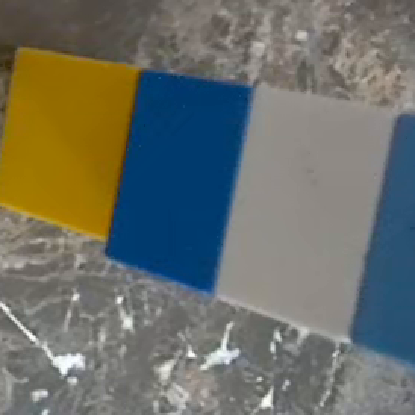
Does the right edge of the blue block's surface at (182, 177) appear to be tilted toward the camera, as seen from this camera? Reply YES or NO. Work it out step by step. Normal (right, down, forward): (-0.54, -0.08, -0.84)
Result: YES
